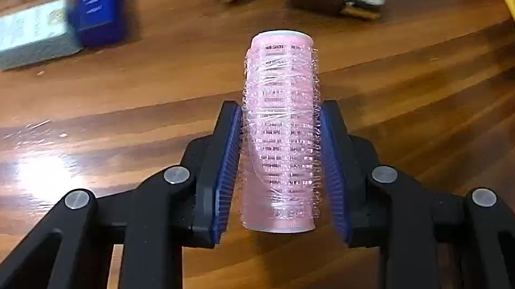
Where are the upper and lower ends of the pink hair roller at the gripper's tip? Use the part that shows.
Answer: (283, 30) and (277, 232)
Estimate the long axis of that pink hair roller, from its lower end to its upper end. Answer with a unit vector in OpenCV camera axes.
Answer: x=0.04, y=-1.00, z=0.08
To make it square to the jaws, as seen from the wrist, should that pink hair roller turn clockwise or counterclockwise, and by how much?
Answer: turn it 2 deg counterclockwise
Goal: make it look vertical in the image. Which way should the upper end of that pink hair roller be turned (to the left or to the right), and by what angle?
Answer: turn it 2 deg to the left
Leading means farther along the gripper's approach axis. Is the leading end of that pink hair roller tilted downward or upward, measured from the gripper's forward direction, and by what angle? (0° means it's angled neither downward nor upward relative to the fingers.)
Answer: 49 deg upward
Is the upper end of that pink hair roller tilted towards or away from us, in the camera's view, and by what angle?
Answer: 8 deg away from us
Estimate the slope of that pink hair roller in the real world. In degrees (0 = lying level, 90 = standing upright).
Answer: 4 deg
